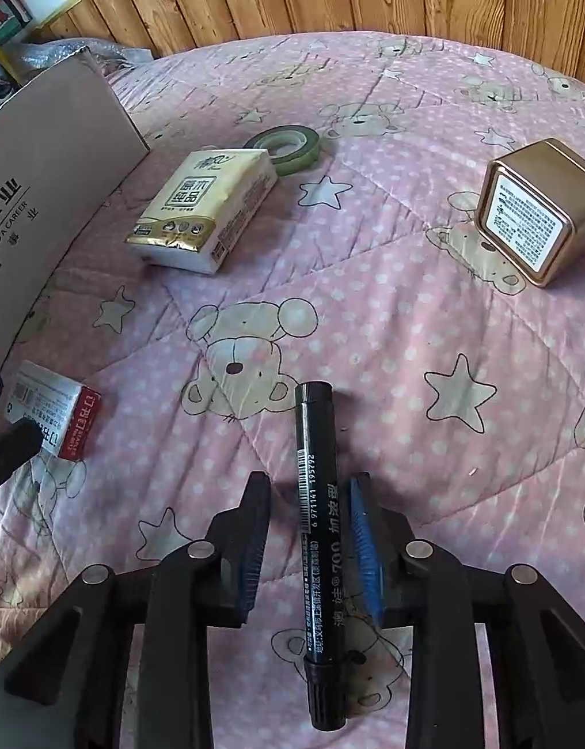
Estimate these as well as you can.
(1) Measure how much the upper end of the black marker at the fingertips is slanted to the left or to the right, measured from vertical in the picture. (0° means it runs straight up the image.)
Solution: 2° to the left.
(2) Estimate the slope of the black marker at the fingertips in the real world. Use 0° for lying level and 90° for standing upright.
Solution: 0°.
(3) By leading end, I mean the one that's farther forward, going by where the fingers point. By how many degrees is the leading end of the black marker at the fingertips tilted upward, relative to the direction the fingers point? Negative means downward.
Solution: 57
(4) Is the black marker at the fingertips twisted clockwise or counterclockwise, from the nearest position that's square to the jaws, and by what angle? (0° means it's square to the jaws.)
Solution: 3° counterclockwise.
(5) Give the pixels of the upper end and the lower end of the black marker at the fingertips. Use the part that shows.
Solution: <314, 381> and <327, 731>
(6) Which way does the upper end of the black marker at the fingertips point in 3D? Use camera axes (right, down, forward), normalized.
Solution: [-0.02, -0.94, 0.35]
